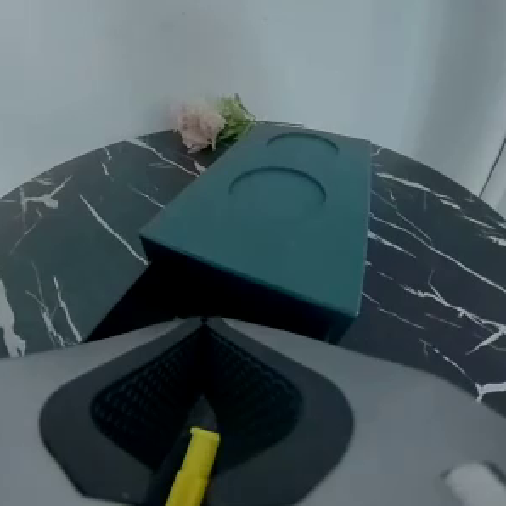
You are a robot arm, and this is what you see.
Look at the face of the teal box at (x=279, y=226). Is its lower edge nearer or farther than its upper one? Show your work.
Normal (right, down, forward): [0.02, -0.66, -0.75]
Result: nearer
